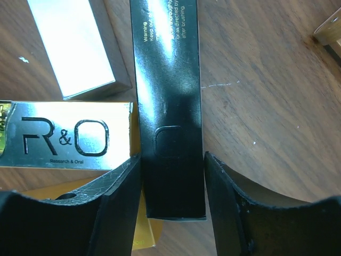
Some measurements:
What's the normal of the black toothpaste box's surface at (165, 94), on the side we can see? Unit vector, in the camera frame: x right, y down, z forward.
[-0.07, 0.10, -0.99]

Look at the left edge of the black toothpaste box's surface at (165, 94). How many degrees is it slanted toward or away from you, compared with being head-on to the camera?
5° away

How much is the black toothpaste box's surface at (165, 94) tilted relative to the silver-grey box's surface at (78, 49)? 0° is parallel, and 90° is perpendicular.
1°

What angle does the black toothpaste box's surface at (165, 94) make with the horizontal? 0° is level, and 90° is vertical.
0°

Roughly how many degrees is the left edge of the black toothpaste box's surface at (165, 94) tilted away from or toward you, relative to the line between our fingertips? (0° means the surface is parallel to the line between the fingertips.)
3° away

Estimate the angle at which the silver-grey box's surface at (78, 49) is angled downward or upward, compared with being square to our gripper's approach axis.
43° up

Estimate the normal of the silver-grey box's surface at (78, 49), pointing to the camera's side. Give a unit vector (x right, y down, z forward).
[-0.06, 0.11, -0.99]

